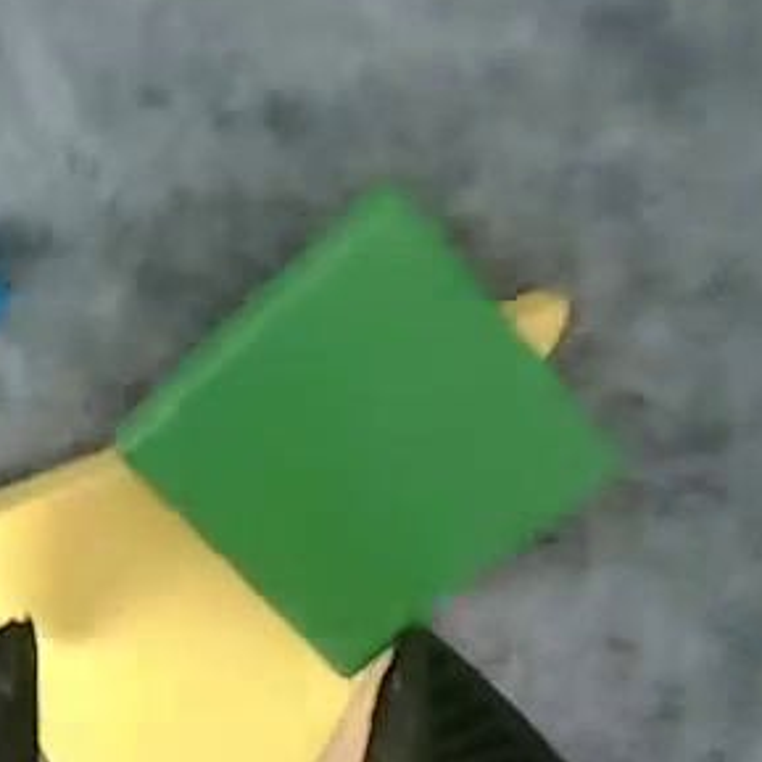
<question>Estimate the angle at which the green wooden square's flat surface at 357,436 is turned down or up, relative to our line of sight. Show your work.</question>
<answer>Normal (right, down, forward): x=0.15, y=0.29, z=-0.95
Result: 19 deg down</answer>
